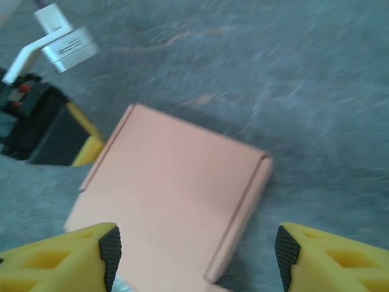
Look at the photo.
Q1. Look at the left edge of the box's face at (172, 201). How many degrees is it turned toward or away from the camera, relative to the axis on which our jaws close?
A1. Away by 18°

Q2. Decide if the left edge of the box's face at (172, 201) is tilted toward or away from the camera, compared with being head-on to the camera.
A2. Away

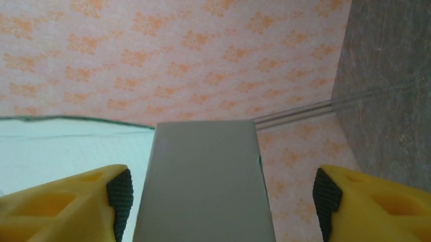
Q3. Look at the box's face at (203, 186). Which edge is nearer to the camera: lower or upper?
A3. Lower

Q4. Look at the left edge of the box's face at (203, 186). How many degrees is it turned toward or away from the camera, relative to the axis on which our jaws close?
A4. 0°

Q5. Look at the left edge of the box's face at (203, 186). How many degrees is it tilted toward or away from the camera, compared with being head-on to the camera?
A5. Away by 4°

